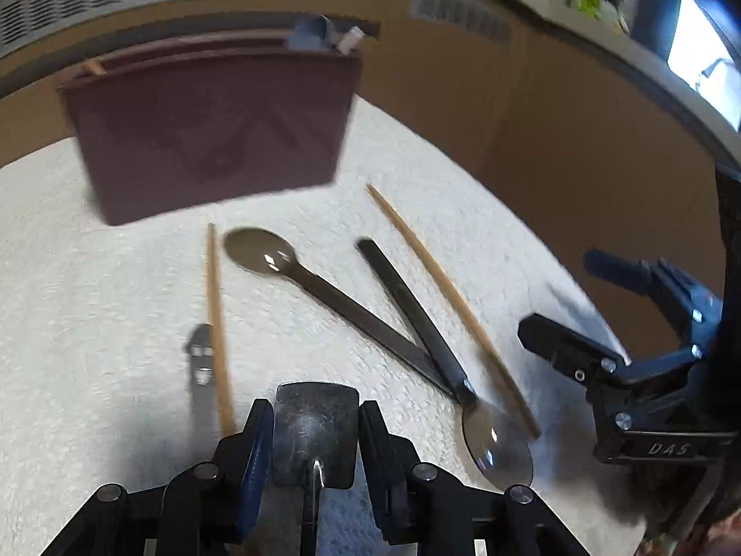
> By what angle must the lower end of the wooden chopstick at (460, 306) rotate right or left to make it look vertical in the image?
turn it left by 34°
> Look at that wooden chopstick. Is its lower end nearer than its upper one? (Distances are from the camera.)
yes
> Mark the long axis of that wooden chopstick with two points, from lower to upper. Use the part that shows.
(539, 437) and (365, 184)
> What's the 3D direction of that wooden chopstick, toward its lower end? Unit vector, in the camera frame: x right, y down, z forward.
(0.46, 0.73, -0.50)
